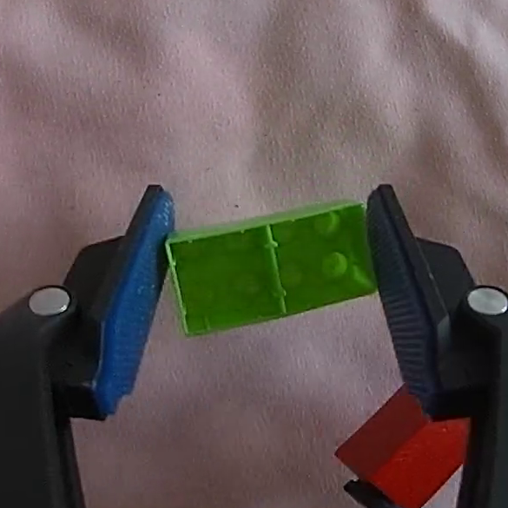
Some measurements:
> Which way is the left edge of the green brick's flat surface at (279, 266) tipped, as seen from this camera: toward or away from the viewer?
Toward the viewer
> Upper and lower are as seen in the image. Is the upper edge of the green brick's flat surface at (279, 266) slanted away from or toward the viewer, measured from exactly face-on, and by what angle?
Toward the viewer by 8°
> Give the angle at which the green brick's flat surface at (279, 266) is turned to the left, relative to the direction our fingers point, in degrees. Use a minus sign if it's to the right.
-11
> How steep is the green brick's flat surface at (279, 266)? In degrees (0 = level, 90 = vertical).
3°
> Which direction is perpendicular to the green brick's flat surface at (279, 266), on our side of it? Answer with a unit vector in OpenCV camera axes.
x=0.14, y=0.11, z=-0.98
